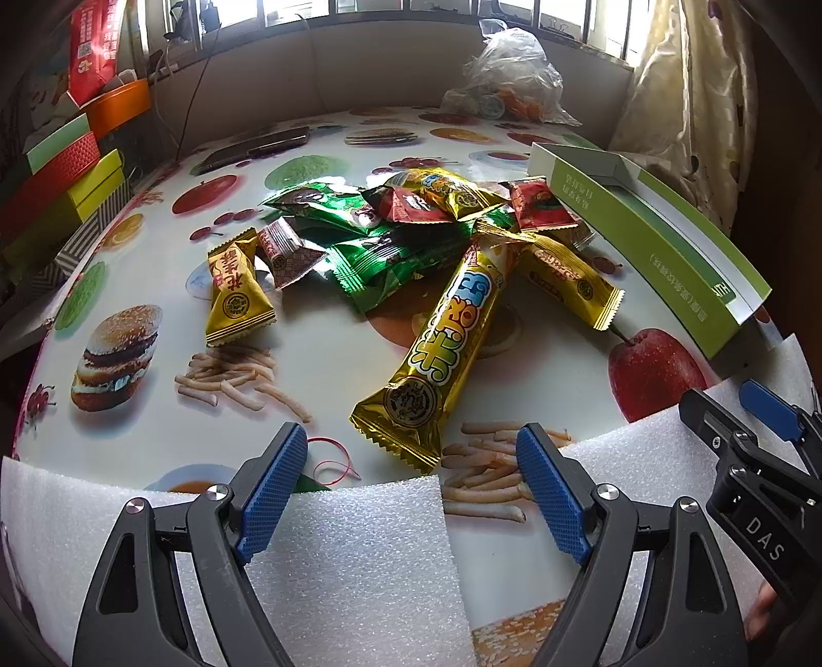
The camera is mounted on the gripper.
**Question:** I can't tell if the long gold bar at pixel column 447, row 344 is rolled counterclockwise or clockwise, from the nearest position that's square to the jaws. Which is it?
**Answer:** clockwise

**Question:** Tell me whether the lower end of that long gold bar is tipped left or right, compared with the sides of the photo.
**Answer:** left

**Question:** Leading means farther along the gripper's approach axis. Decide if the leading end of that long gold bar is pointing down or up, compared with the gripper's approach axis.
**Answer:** up

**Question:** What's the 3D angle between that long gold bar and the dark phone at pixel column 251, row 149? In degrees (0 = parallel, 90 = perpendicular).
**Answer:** 51 degrees

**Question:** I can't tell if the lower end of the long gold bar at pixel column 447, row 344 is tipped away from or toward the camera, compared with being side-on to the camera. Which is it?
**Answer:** toward

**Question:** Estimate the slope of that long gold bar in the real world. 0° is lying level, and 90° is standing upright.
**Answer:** 10 degrees

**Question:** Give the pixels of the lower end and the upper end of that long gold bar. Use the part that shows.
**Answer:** column 389, row 456 and column 503, row 229

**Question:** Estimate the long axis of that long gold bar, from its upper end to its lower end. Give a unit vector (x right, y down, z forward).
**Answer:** (-0.45, 0.79, -0.41)

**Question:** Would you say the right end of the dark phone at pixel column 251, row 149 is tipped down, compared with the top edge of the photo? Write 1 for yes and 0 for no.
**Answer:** 0

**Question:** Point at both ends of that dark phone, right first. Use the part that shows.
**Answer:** column 310, row 135 and column 194, row 168

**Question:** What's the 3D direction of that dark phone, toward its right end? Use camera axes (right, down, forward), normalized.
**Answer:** (0.98, -0.17, 0.13)

